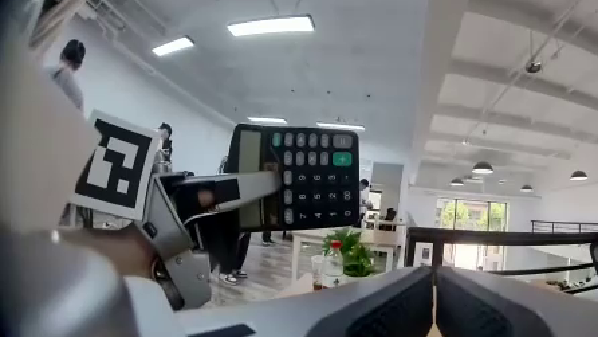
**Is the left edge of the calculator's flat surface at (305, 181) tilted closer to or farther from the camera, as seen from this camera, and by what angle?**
5 degrees farther from the camera.

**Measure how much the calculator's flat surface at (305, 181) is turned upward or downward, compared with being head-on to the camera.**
1 degree upward.

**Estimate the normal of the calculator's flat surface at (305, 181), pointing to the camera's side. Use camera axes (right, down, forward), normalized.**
(-0.12, -0.07, -0.99)

